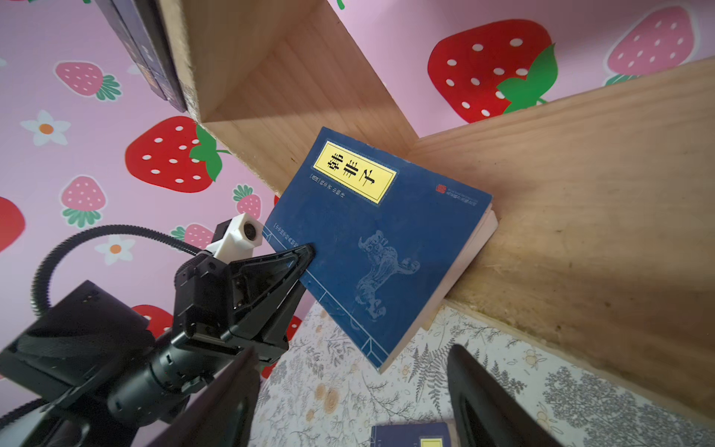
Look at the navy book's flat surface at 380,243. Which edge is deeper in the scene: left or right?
Left
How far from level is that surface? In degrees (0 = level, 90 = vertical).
26°
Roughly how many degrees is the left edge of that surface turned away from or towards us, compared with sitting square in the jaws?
Away by 31°
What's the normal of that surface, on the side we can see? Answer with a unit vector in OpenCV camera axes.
x=-0.50, y=-0.36, z=-0.78
